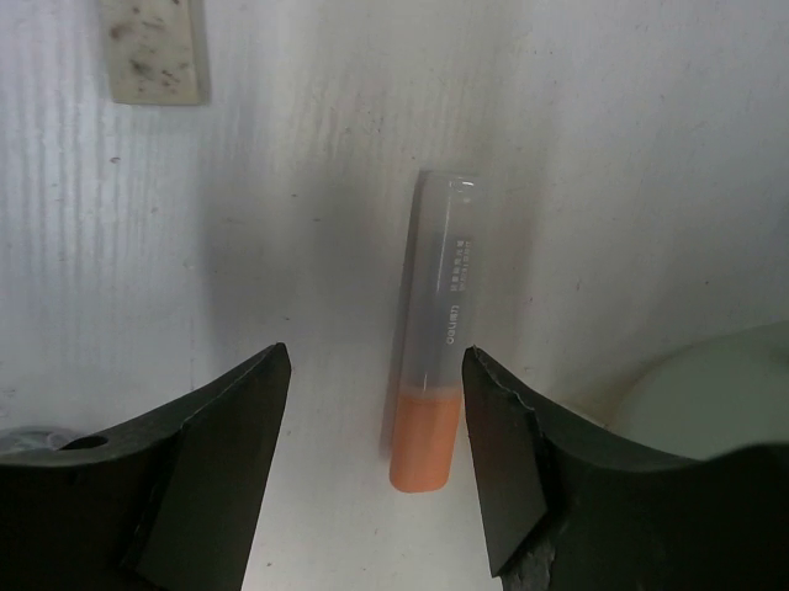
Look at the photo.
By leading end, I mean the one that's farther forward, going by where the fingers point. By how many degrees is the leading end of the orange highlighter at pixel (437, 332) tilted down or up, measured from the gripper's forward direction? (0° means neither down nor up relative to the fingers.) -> Up by 46 degrees.
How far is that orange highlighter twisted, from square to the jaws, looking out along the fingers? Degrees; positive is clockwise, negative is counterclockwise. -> 6
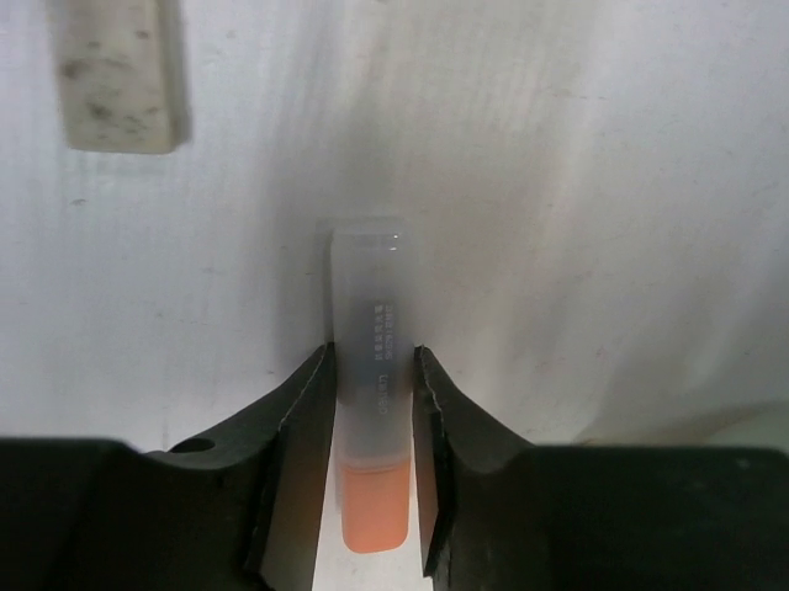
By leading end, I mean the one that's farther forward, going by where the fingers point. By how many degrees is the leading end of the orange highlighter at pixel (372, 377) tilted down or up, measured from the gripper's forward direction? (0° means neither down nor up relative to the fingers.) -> Up by 59 degrees.
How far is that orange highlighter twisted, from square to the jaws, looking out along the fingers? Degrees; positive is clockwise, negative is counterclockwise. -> 1
